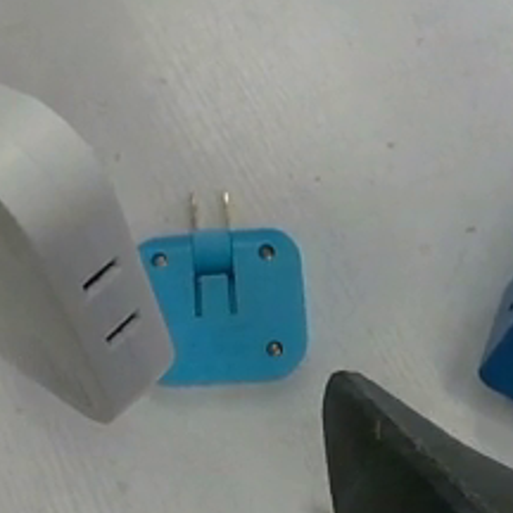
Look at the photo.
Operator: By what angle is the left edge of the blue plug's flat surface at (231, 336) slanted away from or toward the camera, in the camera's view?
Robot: Away by 3 deg.
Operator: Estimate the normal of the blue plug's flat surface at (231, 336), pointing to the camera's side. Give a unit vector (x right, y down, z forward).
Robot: x=-0.02, y=-0.20, z=-0.98
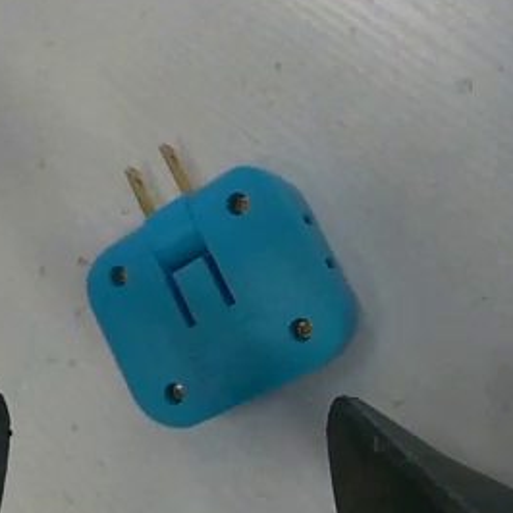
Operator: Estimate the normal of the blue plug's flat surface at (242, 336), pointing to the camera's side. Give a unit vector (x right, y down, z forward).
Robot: x=-0.33, y=0.01, z=-0.94
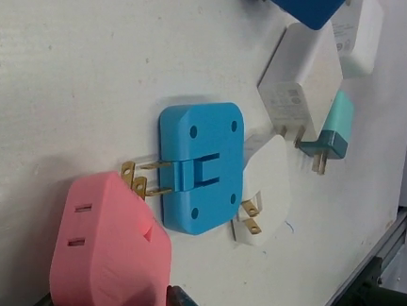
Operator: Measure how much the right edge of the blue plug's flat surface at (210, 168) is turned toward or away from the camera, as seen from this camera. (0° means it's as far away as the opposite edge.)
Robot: Away by 55 deg.
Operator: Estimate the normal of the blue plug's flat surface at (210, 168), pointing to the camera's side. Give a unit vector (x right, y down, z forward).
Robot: x=0.80, y=0.05, z=-0.60
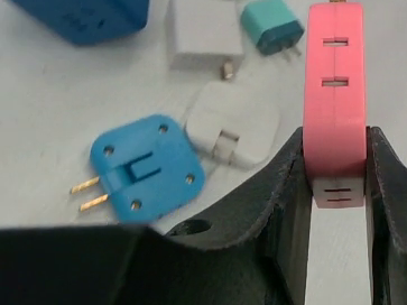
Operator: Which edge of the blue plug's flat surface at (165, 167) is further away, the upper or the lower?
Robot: Upper.
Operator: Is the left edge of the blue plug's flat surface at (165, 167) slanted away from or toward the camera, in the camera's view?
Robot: Toward.
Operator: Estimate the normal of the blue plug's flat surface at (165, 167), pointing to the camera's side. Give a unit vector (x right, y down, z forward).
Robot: x=0.21, y=-0.35, z=-0.91
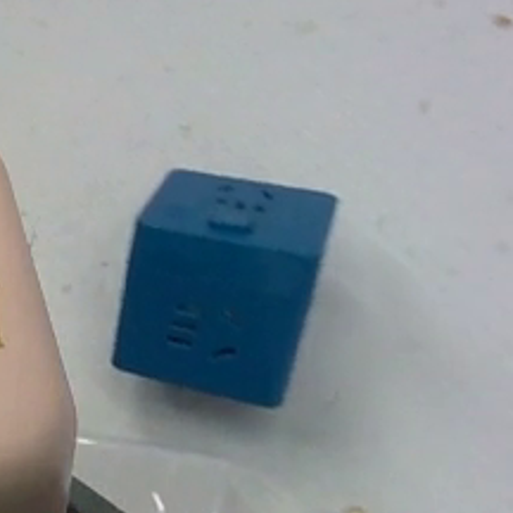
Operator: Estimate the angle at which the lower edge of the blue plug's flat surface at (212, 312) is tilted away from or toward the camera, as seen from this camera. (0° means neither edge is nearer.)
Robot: Away by 24 deg.
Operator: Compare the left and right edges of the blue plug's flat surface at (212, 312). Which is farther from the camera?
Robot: Left.
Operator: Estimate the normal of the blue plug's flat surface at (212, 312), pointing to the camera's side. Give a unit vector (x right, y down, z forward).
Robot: x=-0.13, y=0.35, z=-0.93
